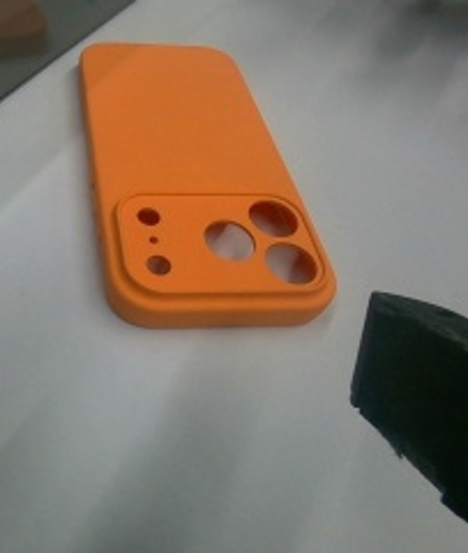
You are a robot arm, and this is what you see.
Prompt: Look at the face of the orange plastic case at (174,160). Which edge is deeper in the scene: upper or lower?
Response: upper

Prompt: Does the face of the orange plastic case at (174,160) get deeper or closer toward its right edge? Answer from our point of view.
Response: deeper

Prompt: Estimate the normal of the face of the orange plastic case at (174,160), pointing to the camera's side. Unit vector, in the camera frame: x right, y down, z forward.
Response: (0.31, -0.62, -0.72)

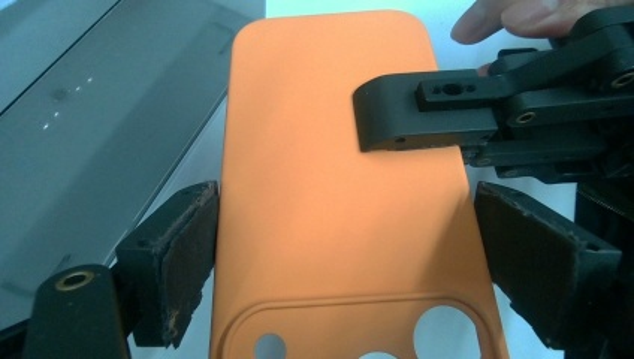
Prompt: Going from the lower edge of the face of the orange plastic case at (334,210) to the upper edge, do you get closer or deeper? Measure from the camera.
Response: deeper

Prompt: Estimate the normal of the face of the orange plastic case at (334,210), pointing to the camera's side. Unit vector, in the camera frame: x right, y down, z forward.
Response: (0.00, -0.39, -0.92)

